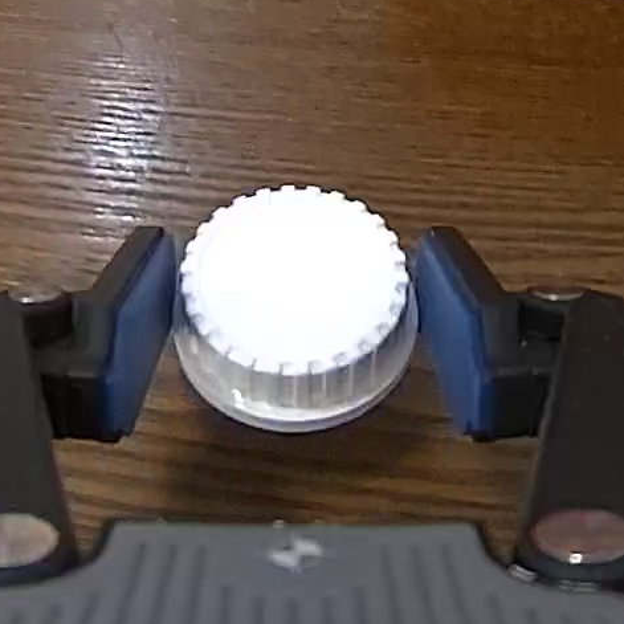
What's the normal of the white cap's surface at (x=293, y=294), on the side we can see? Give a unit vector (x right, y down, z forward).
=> [-0.01, -0.53, -0.85]
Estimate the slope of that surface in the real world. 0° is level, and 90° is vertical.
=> 5°
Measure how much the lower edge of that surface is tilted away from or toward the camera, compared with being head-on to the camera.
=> 33° toward
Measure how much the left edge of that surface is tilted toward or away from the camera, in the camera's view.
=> 2° away
